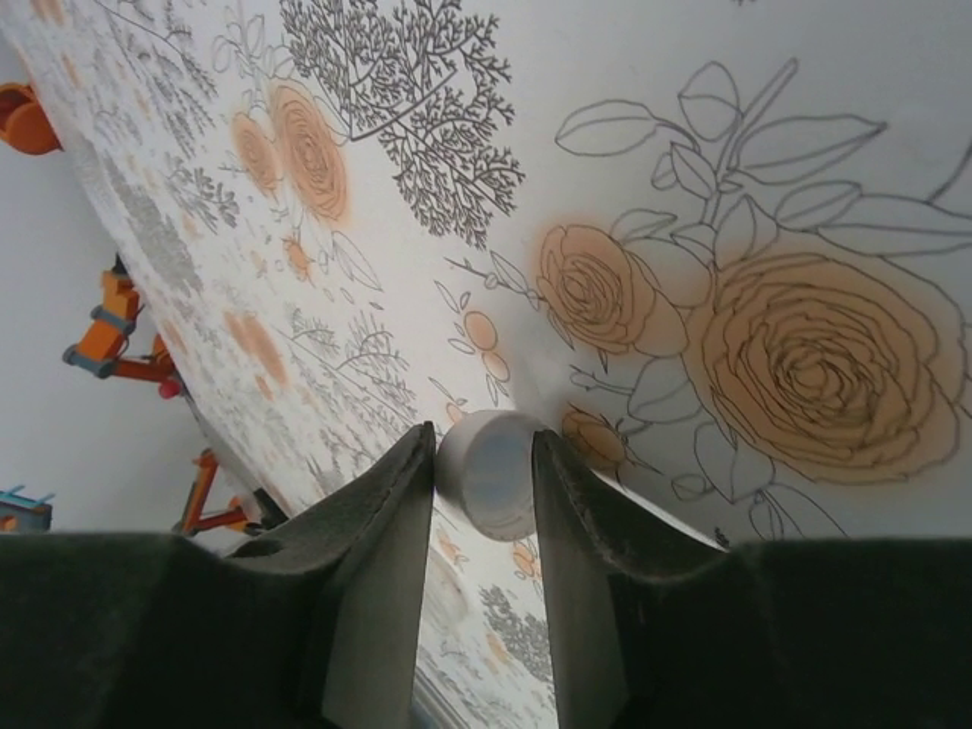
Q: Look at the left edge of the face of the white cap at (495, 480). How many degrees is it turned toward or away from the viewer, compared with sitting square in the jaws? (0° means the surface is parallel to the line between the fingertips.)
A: 30° toward.
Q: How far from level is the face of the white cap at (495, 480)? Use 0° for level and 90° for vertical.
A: 82°.
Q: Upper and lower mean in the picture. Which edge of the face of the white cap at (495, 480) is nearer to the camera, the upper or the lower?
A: Upper.
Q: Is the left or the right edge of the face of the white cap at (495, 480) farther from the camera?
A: Right.
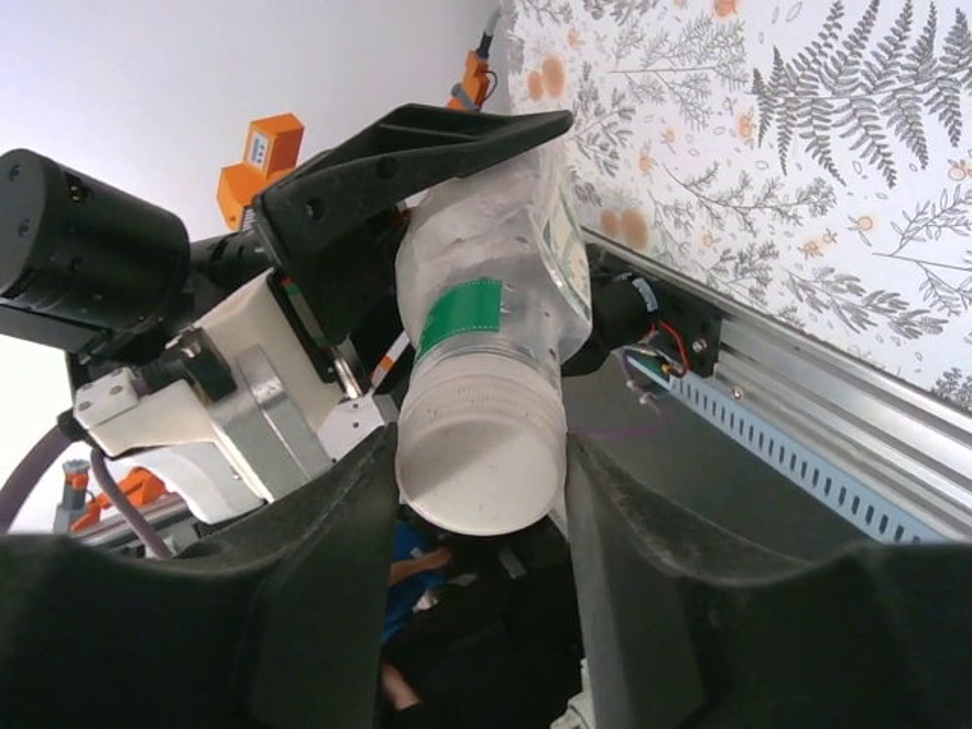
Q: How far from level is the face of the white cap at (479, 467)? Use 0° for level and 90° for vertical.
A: 63°.
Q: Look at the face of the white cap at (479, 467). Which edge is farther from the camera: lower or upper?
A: Lower.
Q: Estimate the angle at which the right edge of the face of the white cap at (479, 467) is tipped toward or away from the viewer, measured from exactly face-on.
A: 4° toward.
